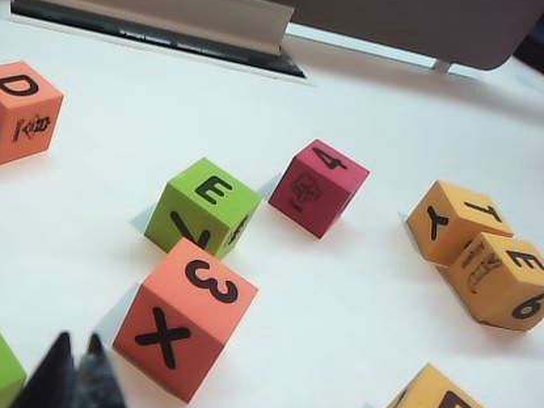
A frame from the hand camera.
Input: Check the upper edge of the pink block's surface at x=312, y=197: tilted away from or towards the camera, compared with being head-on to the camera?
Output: Towards.
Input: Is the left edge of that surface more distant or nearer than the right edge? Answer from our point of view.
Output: More distant.
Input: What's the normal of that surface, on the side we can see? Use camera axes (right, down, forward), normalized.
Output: [-0.40, 0.37, -0.84]
